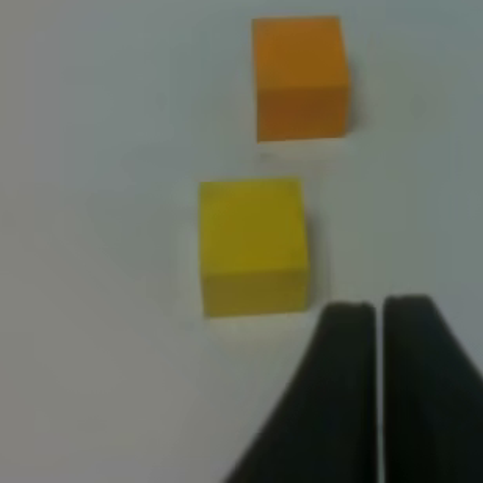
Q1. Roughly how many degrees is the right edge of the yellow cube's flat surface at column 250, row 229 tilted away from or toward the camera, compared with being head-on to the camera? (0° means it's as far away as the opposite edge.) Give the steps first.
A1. Normal (right, down, forward): (0.04, -0.47, -0.88)
Result: 3° away

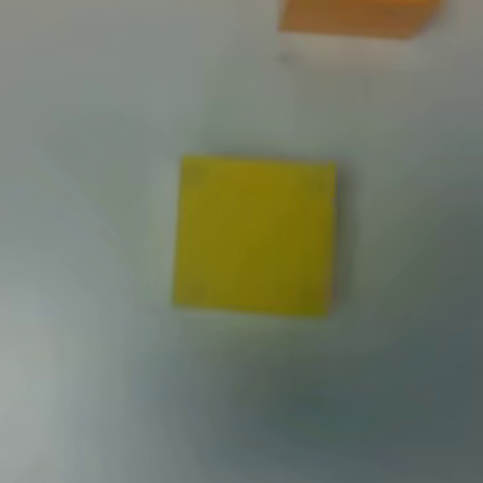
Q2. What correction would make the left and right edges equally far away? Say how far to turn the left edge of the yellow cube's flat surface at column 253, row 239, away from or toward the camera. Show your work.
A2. Normal (right, down, forward): (0.08, -0.08, -0.99)
Result: turn it 6° away from the camera

